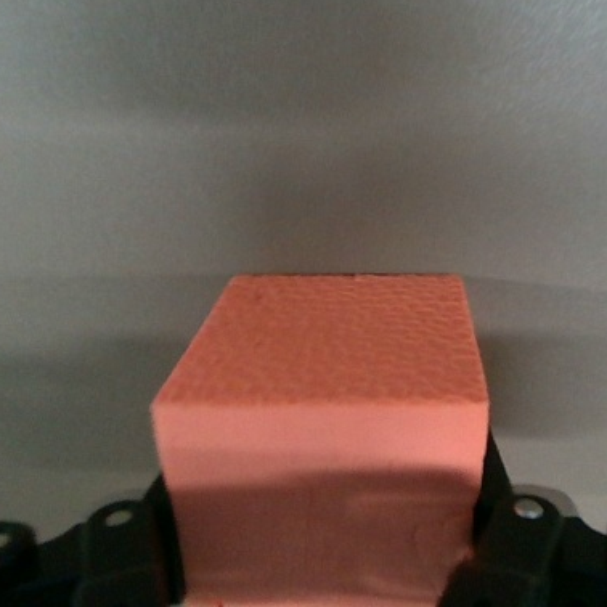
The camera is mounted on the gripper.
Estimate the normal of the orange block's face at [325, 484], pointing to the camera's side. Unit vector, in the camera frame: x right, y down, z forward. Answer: (-0.11, 0.44, -0.89)
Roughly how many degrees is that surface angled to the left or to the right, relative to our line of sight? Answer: 6 deg left
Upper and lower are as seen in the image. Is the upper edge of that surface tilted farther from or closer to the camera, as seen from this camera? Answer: closer
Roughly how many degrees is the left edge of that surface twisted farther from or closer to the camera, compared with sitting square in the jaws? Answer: 1 deg farther
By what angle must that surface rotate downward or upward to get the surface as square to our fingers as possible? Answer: turn it 12 deg up
